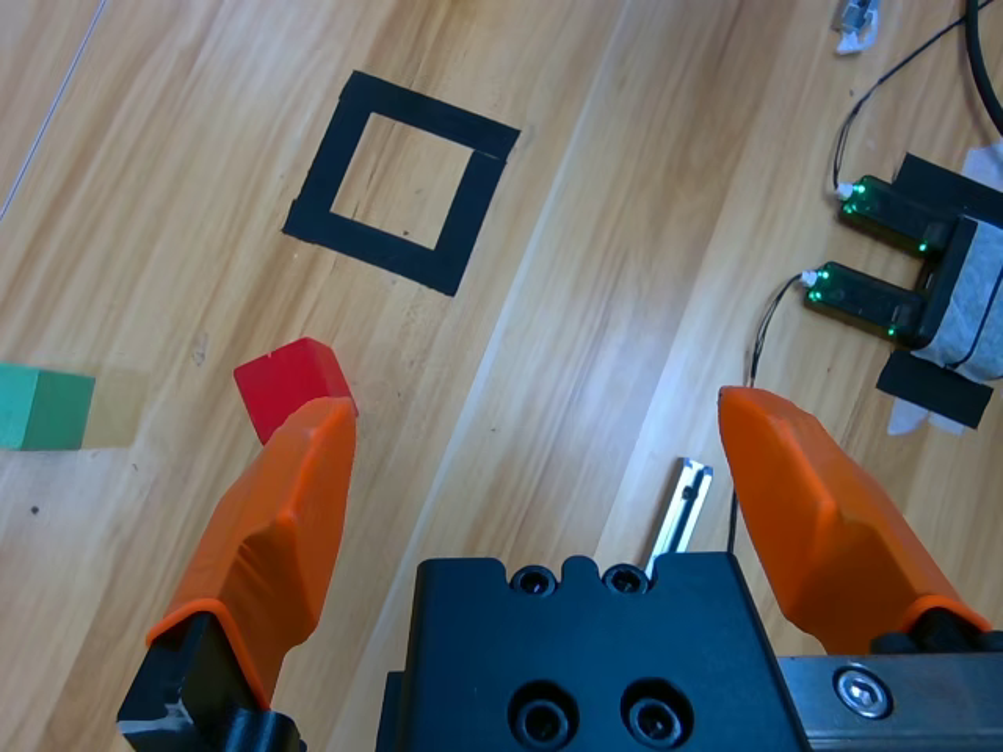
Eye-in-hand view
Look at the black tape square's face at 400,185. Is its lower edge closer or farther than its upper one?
closer
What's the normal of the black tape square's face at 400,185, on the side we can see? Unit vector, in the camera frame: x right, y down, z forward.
[-0.02, -0.11, -0.99]
